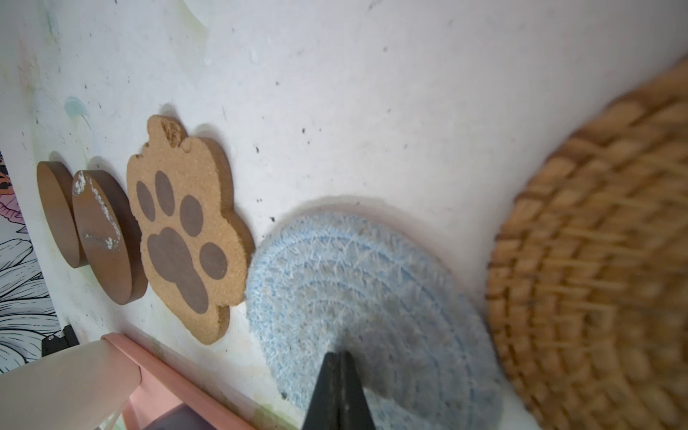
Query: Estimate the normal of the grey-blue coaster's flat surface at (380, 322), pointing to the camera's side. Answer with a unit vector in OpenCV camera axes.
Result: x=-0.46, y=0.19, z=-0.87
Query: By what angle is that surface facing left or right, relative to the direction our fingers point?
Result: left by 29°
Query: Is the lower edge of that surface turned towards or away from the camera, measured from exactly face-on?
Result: away
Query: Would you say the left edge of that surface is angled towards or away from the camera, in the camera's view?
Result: away
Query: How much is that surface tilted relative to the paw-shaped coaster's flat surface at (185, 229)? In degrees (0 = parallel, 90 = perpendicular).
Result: 2°
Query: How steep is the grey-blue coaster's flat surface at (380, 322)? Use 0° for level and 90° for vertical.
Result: 2°
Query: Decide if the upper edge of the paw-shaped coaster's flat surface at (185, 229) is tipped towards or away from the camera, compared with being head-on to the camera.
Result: towards
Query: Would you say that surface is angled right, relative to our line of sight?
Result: no
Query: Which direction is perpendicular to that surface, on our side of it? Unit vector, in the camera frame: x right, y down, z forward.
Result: x=-0.49, y=0.19, z=-0.85
